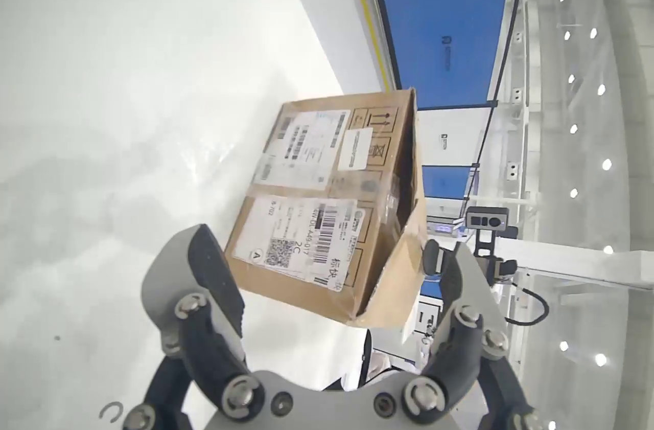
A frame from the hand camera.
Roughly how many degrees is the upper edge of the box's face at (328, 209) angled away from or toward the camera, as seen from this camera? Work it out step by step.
Normal (right, down, forward): (-0.38, -0.37, -0.85)
Result: 24° away from the camera.
